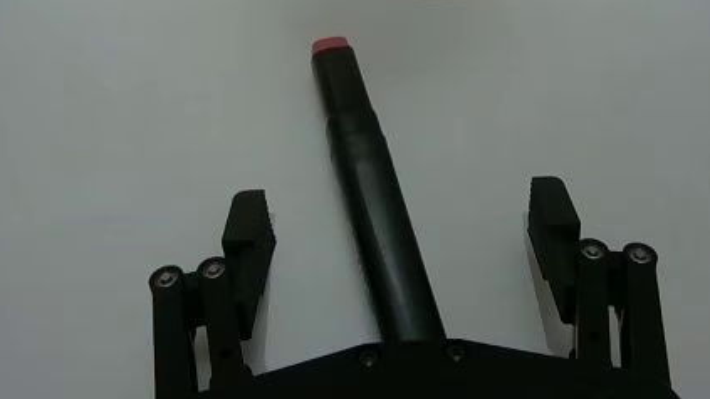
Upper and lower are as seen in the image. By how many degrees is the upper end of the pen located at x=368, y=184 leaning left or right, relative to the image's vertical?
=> 16 degrees left
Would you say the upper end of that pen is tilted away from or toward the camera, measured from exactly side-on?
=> away
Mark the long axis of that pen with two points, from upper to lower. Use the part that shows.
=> x=327, y=37 and x=413, y=347
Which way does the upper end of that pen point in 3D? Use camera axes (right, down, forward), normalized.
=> [-0.24, -0.89, 0.40]
